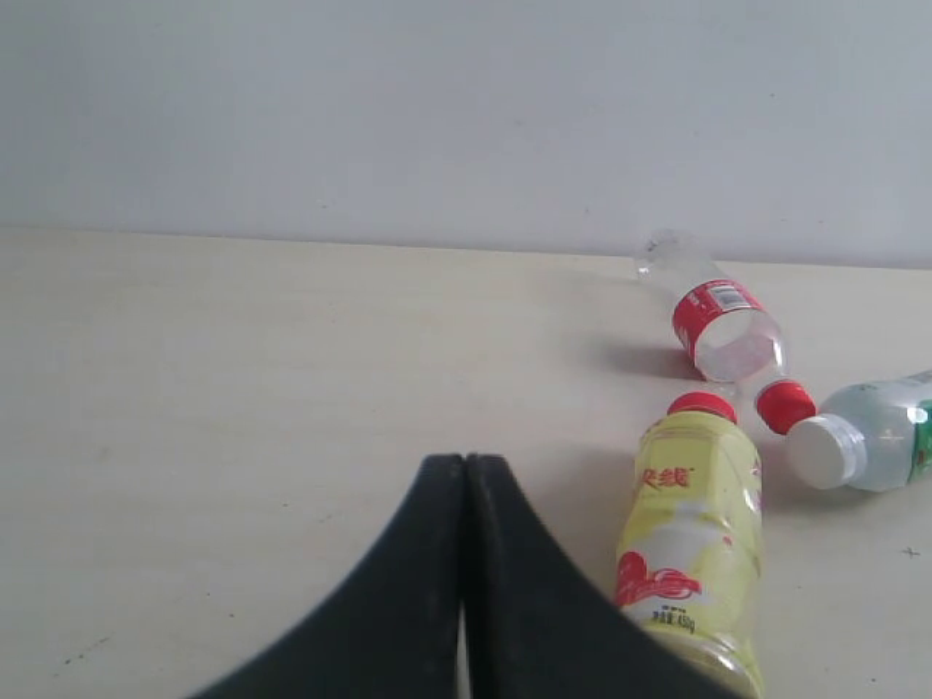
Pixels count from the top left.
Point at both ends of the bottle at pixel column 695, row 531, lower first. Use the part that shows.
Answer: column 687, row 686 and column 703, row 392
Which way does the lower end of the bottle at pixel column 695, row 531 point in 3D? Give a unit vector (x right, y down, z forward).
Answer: (-0.31, 0.49, -0.82)
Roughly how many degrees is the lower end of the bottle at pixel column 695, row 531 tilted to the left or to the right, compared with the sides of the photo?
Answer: 3° to the left
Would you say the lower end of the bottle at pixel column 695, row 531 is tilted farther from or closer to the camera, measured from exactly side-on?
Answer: closer to the camera
